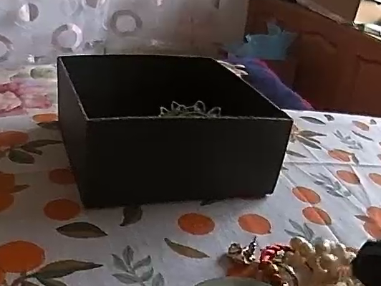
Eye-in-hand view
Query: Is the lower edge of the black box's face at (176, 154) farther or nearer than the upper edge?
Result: Farther
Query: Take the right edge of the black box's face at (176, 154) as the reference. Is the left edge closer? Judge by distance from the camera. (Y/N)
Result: Y
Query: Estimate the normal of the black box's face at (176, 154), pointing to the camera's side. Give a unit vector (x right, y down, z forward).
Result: (0.34, 0.47, -0.81)
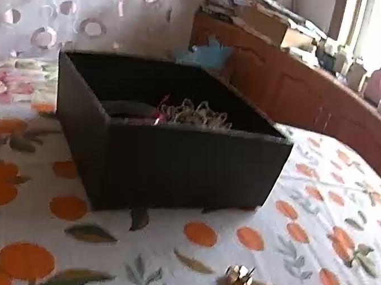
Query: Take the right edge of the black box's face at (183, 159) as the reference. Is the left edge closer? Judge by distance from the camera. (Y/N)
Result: Y
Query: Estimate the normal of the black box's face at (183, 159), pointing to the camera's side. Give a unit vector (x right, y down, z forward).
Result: (0.41, 0.54, -0.74)
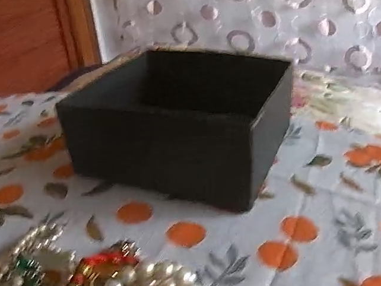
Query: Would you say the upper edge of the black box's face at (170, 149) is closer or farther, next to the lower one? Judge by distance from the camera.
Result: Closer
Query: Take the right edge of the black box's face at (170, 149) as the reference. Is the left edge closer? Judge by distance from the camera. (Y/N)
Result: N
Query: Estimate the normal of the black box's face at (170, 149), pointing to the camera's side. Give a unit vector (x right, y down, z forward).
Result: (-0.40, 0.48, -0.78)
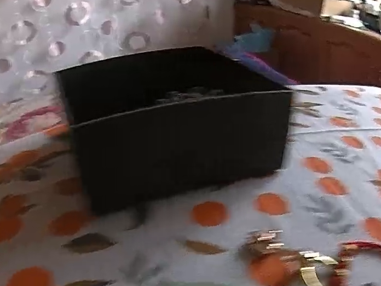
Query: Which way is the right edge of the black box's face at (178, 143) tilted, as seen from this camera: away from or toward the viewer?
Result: Away
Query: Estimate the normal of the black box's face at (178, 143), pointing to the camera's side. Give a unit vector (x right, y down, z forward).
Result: (0.38, 0.46, -0.81)
